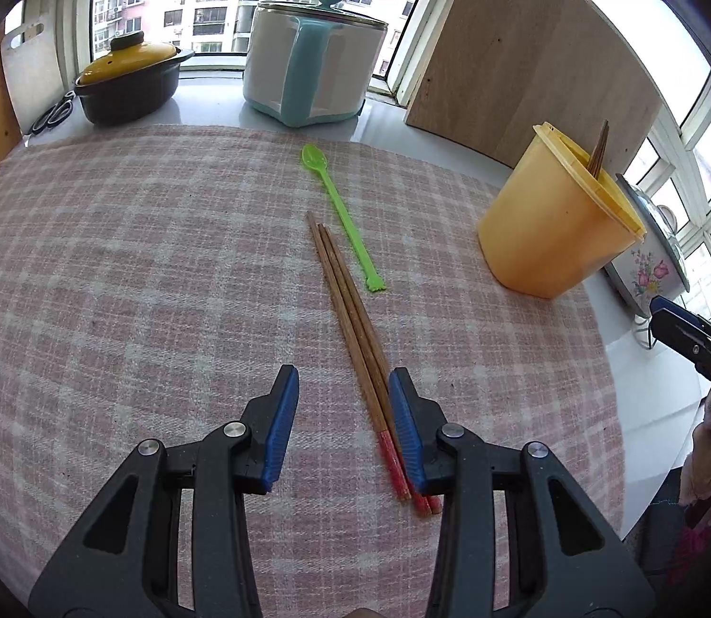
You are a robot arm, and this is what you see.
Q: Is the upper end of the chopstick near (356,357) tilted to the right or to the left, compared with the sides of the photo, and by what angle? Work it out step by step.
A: Ends: upper (308,211); lower (405,500)
Result: 19 degrees to the left.
